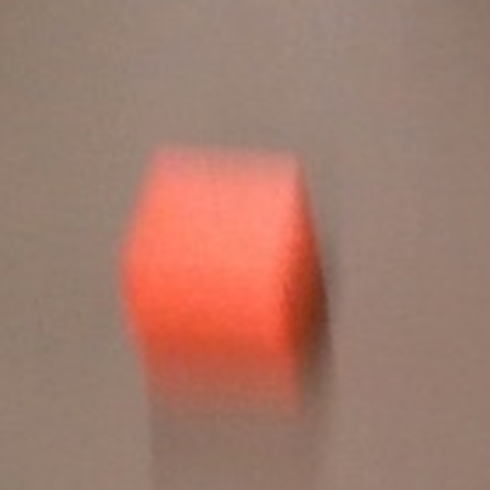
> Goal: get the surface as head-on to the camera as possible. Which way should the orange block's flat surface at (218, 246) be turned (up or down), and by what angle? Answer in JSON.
{"turn": "down", "degrees": 38}
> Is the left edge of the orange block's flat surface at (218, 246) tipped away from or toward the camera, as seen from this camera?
away
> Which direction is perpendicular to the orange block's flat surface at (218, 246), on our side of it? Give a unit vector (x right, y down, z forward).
x=-0.13, y=-0.61, z=-0.78
